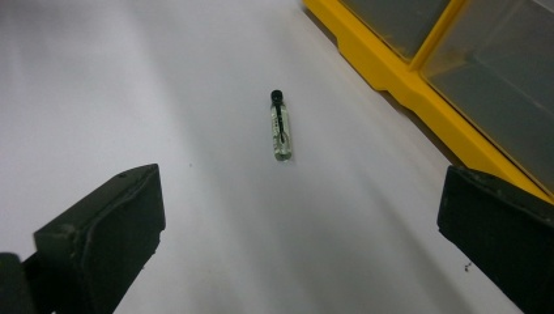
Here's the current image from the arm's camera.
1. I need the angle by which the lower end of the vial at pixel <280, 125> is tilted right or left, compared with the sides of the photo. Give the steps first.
Ends: lower <284, 160>; upper <276, 90>
Result: Right by 6°
